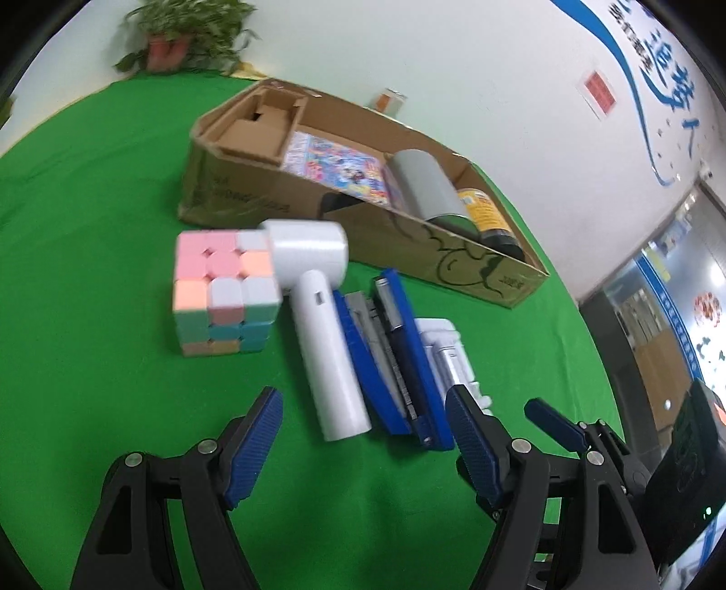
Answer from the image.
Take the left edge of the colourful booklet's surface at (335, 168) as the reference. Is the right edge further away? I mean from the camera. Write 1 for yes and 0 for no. 1
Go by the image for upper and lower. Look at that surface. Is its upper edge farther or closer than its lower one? farther
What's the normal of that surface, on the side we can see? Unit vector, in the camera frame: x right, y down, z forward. (0.45, -0.57, -0.69)
